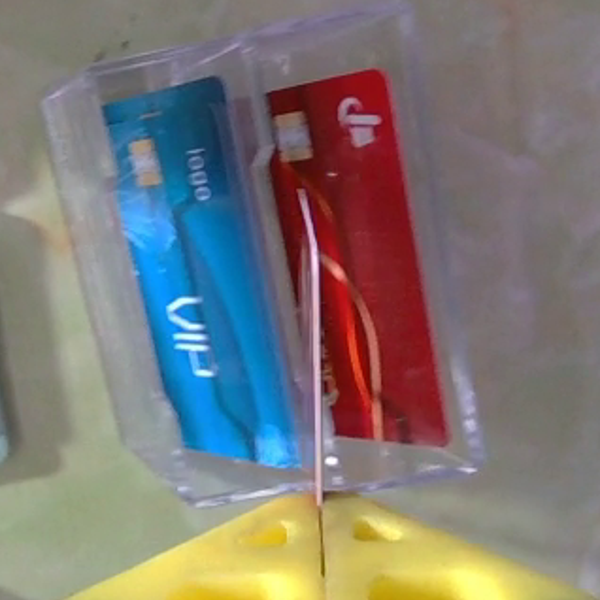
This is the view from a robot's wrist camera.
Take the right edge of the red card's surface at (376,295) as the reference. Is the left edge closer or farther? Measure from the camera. Farther.
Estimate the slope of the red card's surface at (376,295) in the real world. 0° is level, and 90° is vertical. 38°.
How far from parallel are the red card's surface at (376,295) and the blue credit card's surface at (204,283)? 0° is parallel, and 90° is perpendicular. 9°.
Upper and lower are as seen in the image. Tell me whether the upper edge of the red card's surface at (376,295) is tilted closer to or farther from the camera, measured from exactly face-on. Closer.
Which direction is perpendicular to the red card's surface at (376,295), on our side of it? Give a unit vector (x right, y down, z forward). (-0.45, 0.36, -0.82)
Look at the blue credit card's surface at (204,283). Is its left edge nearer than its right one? No.
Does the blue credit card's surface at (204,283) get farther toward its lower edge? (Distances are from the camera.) Yes.
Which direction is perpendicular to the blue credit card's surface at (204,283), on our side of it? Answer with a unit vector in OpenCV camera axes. (-0.57, 0.31, -0.76)
